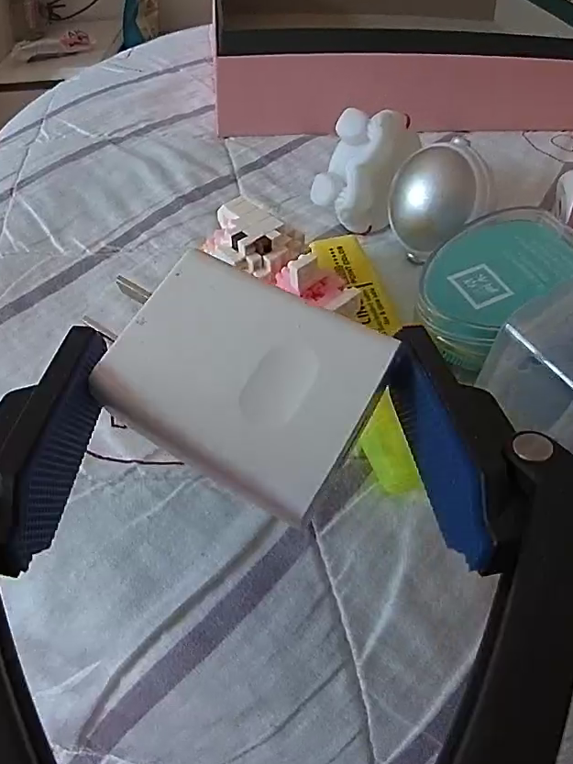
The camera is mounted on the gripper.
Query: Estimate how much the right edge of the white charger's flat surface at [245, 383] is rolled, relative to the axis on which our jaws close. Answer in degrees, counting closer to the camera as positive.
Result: 6
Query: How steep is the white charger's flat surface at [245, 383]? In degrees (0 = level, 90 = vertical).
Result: 18 degrees.
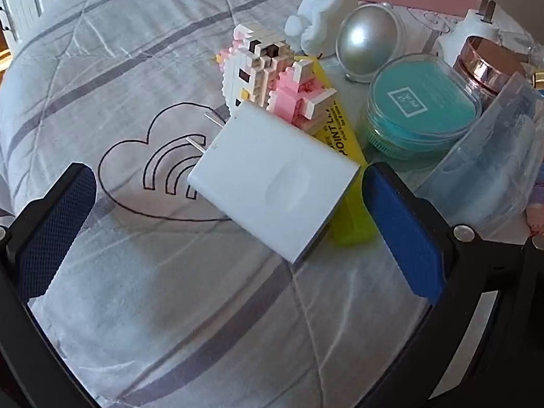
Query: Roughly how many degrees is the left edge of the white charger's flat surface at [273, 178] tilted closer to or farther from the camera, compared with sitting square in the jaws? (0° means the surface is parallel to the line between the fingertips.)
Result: Farther from the camera by 27 degrees.
